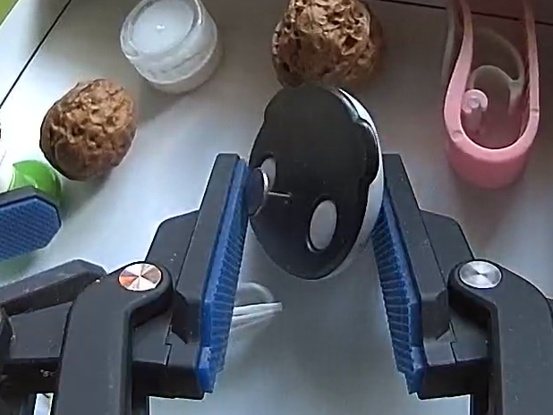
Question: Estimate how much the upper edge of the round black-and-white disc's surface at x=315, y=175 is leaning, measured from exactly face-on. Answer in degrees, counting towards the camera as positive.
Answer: -6

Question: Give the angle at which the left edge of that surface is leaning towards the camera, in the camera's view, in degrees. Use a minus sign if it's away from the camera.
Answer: -45

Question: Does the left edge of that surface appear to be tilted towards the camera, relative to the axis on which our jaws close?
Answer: no

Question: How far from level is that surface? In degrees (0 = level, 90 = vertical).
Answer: 36 degrees

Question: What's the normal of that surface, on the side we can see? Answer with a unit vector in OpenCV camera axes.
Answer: (-0.75, -0.04, -0.66)

